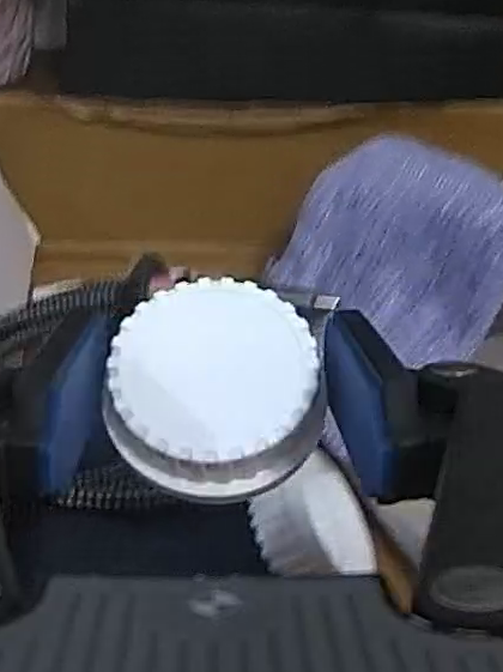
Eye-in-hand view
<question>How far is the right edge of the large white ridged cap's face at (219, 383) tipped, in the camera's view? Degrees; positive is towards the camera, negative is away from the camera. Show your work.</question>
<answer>Normal (right, down, forward): (-0.03, -0.54, -0.84)
Result: 3</answer>
